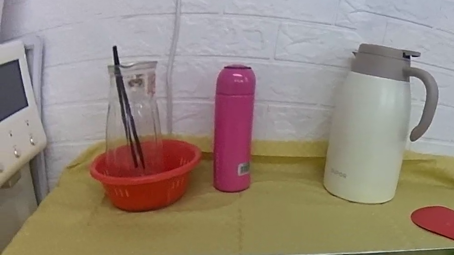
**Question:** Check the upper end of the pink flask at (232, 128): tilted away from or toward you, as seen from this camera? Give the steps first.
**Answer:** Ends: upper (236, 65); lower (231, 192)
Axis, lower to upper (right, down, forward): [0.01, -0.98, -0.20]
Result: toward

